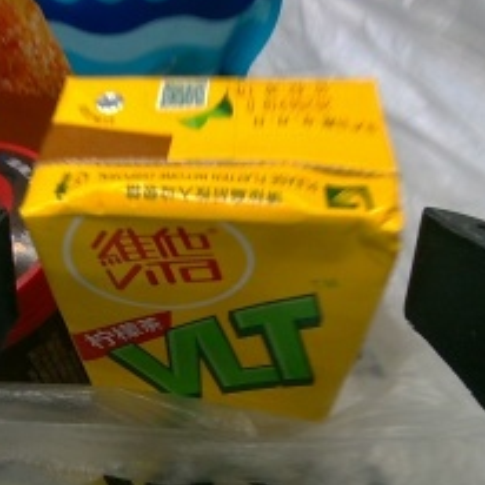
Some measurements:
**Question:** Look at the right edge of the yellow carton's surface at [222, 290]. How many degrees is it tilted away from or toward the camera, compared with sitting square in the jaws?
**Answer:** 8 deg toward the camera.

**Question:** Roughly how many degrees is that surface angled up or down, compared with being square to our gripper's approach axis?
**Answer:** 28 deg down.

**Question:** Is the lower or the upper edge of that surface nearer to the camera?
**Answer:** The upper edge.

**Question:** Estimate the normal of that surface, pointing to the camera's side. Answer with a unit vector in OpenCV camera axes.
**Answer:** x=-0.03, y=0.75, z=-0.66

